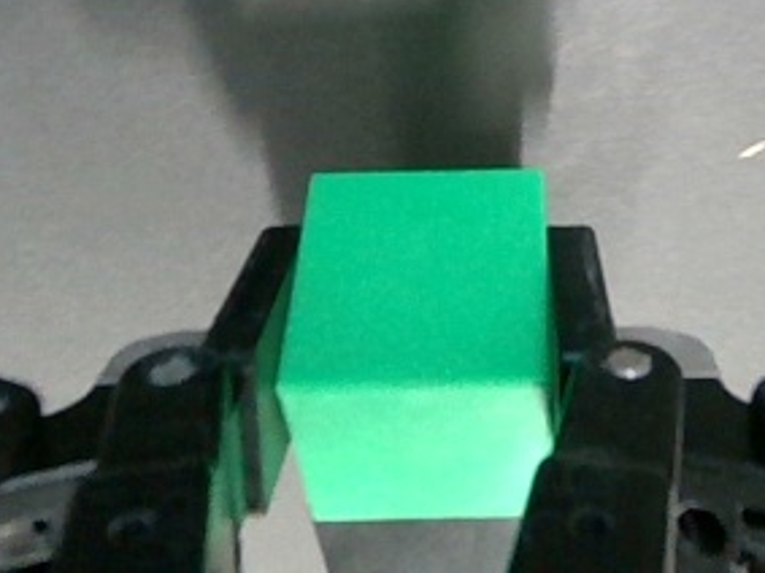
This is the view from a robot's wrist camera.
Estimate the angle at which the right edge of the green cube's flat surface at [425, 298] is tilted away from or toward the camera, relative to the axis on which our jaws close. 1° away from the camera
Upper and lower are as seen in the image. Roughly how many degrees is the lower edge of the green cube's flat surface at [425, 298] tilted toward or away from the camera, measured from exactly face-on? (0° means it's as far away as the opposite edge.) 32° toward the camera
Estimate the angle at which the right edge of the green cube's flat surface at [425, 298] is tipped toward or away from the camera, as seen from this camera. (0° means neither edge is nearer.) 3° toward the camera
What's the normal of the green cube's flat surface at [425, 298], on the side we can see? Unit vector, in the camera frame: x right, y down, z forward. x=-0.07, y=-0.54, z=-0.84
